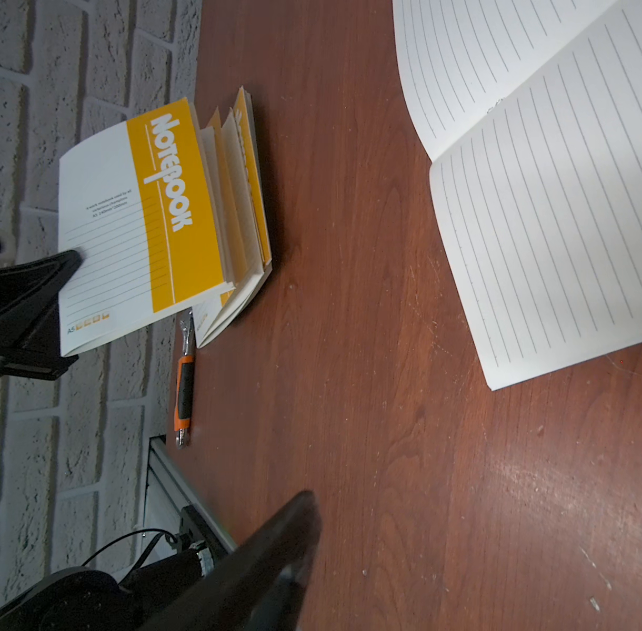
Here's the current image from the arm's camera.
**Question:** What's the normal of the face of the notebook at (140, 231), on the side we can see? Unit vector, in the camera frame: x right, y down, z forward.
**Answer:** (-0.43, -0.22, -0.88)

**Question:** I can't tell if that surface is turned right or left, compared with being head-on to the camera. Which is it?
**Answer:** Left.

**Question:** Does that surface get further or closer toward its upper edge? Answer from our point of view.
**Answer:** Further.

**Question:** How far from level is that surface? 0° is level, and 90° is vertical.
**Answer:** 37 degrees.

